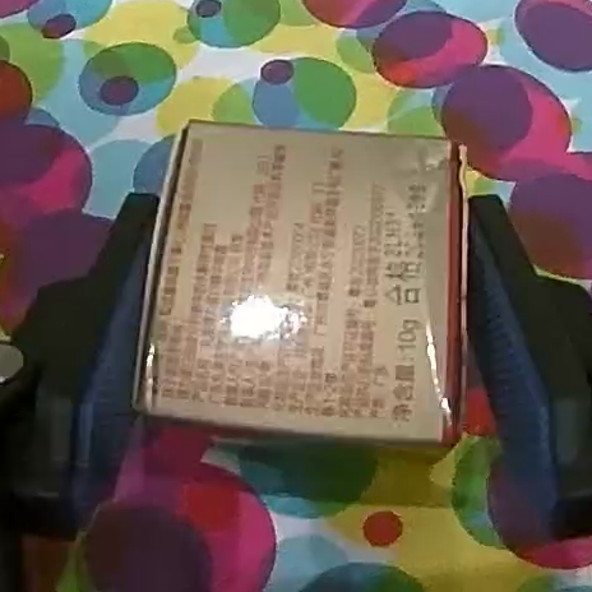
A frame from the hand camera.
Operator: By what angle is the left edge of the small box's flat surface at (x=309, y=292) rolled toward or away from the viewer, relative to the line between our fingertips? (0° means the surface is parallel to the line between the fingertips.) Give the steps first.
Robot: Normal (right, down, forward): (-0.03, -0.26, -0.96)
Line between the fingertips: (1.00, 0.00, -0.01)
Result: 1 degree away
